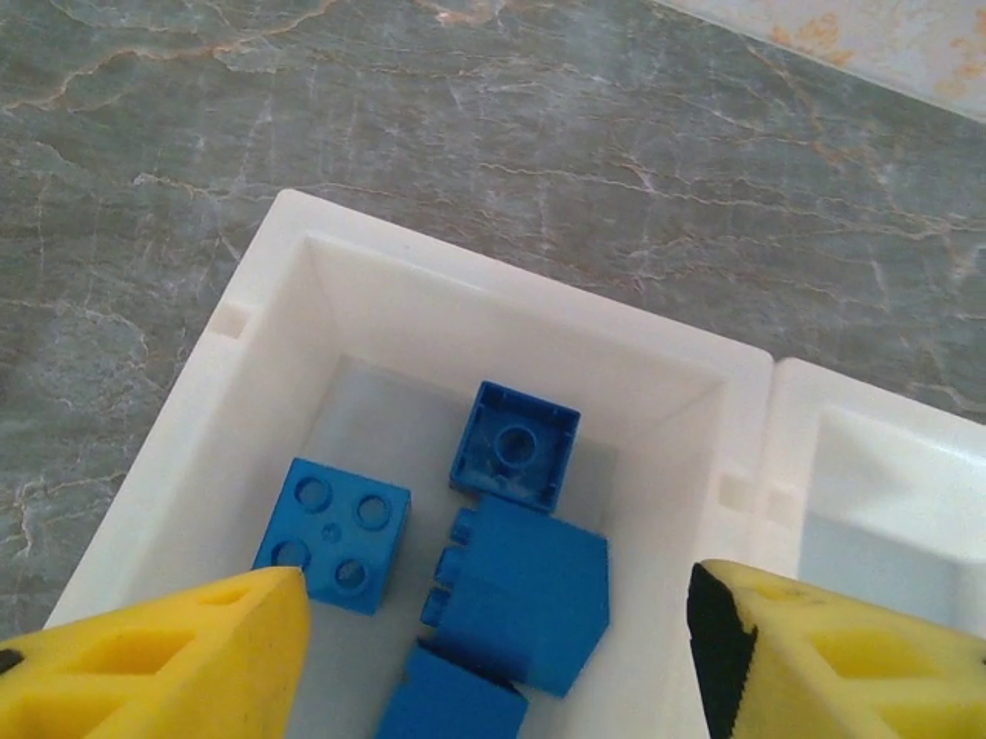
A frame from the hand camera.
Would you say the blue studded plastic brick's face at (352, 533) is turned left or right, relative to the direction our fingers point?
Right.
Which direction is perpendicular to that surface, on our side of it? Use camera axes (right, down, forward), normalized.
x=0.15, y=-0.28, z=-0.95
